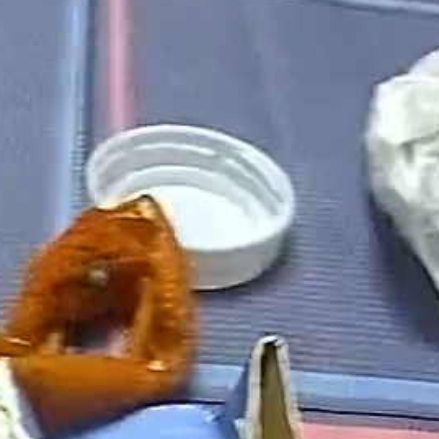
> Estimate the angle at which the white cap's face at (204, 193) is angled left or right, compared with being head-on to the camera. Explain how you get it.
Normal (right, down, forward): (0.11, -0.68, -0.73)
Result: right by 7 degrees
